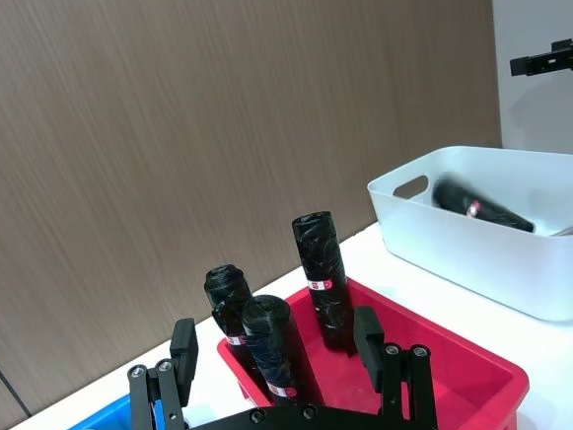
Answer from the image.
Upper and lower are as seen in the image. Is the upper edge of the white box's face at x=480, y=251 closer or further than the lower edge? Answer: Closer.
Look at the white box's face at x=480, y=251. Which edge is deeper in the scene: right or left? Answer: The left edge.
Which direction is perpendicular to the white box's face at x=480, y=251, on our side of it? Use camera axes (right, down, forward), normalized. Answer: x=-0.83, y=0.46, z=-0.33
